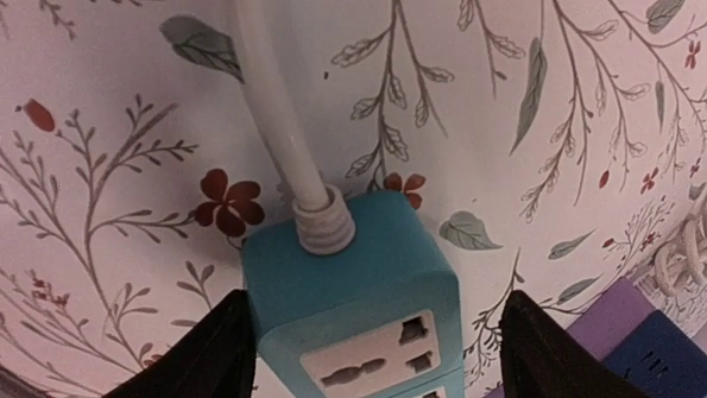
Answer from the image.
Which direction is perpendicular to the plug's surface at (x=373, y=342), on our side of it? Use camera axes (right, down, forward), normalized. (0.26, 0.56, -0.78)
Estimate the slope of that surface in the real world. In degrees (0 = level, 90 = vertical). 1°
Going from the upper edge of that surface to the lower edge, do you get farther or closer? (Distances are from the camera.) Farther
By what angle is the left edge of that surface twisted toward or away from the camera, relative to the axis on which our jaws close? 18° toward the camera
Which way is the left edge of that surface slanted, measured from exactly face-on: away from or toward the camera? Toward the camera
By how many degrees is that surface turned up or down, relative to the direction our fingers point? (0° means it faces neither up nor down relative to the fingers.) 2° up
